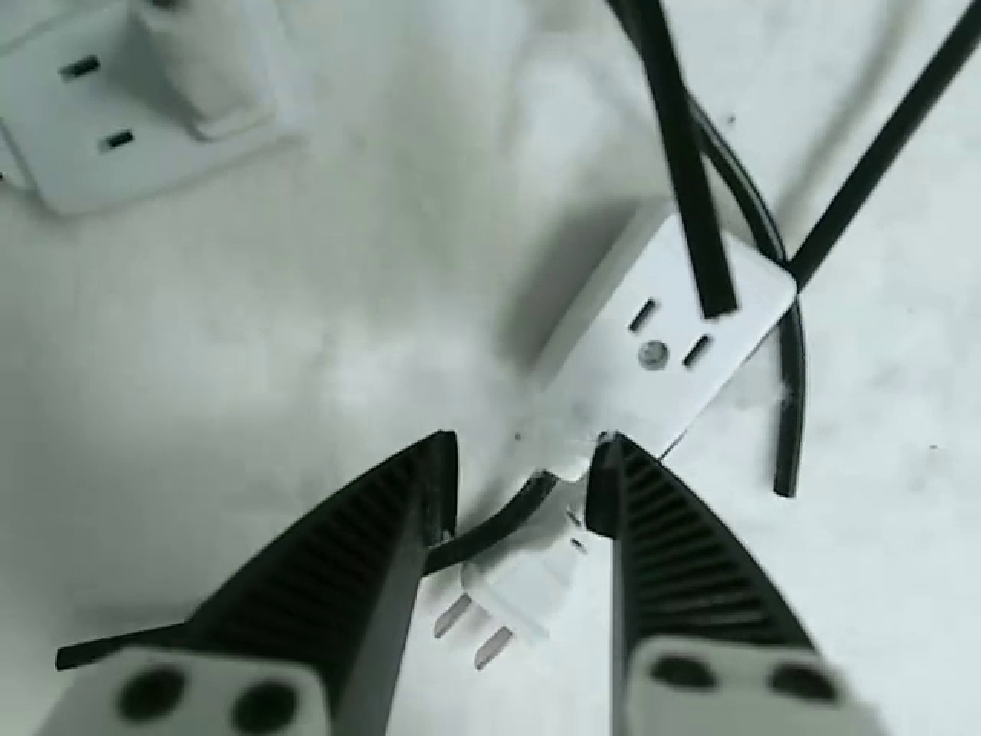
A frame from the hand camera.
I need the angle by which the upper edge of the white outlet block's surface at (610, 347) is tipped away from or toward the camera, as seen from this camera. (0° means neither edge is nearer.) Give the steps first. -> Normal (right, down, forward): x=-0.14, y=0.42, z=-0.90
Result: 23 degrees toward the camera
